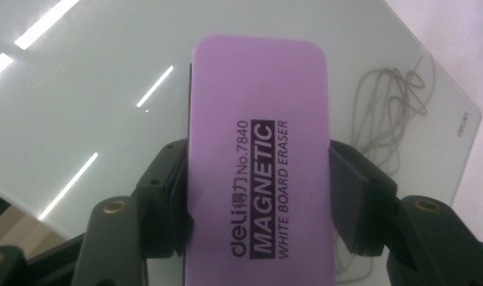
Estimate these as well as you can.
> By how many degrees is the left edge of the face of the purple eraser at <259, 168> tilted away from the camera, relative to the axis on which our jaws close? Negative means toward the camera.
-7
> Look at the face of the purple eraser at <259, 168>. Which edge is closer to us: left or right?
the left edge
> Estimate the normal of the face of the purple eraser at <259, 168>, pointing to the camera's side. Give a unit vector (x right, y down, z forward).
x=0.17, y=-0.16, z=-0.97
